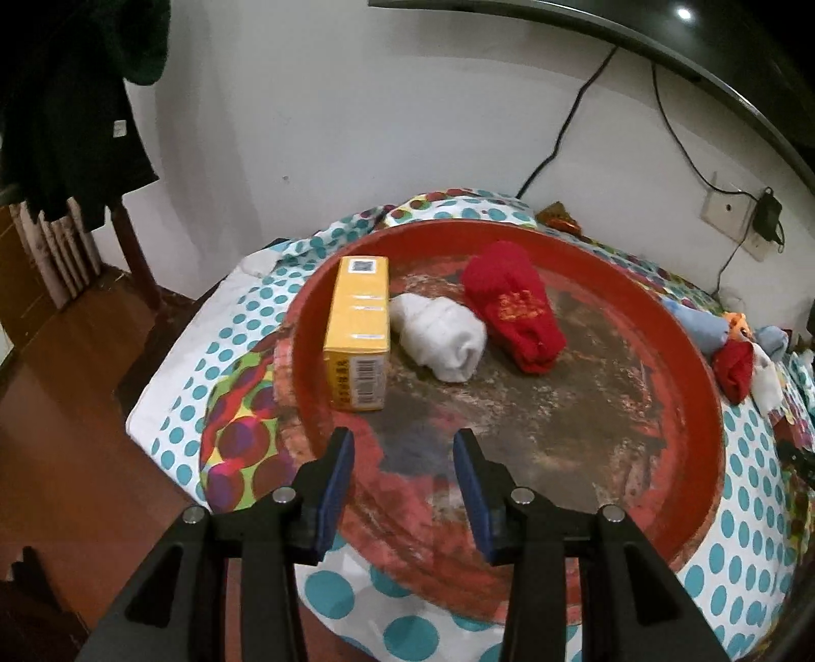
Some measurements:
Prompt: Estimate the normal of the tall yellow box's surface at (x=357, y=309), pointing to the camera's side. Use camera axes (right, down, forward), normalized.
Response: [0.08, -0.72, -0.69]

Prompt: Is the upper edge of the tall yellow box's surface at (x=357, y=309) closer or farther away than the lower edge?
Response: farther away

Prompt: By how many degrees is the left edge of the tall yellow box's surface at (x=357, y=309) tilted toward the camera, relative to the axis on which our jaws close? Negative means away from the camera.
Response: 3

